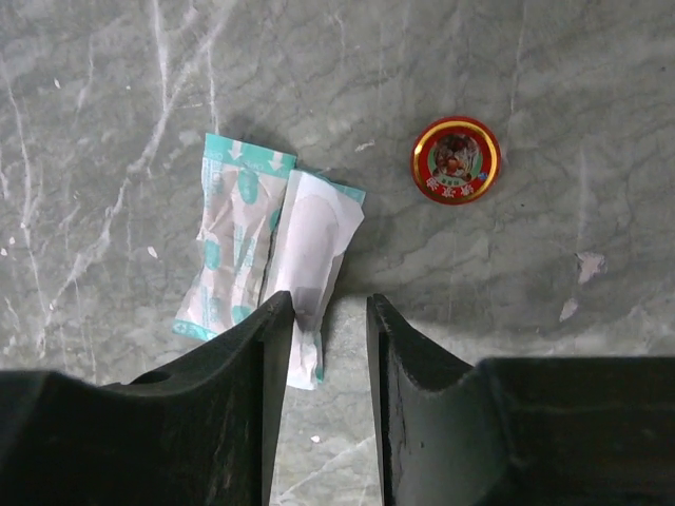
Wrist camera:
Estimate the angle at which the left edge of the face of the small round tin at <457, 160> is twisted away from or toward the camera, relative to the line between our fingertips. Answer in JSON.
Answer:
{"direction": "away", "degrees": 15}
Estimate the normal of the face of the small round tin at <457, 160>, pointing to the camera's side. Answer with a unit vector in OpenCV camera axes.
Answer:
(-0.28, 0.31, -0.91)
